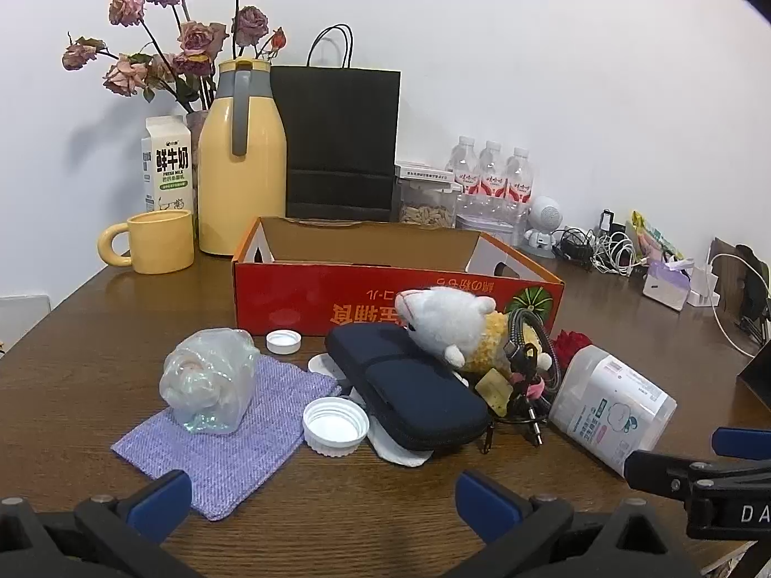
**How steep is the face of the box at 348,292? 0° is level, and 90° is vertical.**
87°

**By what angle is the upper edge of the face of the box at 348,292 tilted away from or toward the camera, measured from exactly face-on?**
toward by 24°

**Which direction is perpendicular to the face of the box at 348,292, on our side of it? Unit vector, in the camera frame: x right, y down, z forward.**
[0.19, 0.39, -0.90]

